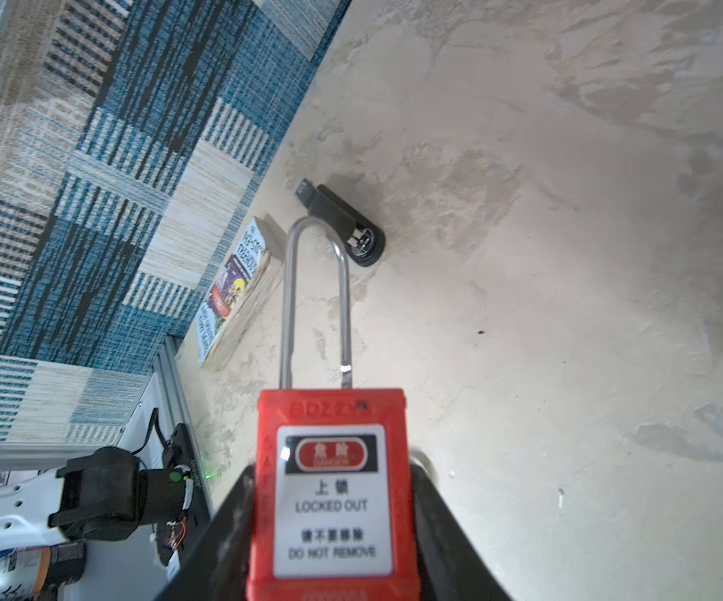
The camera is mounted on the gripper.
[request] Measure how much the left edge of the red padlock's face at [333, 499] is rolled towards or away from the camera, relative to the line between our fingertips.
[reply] 2° towards the camera
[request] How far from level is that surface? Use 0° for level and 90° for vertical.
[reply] 46°
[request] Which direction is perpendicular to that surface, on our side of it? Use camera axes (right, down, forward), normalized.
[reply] (0.11, -0.32, -0.94)
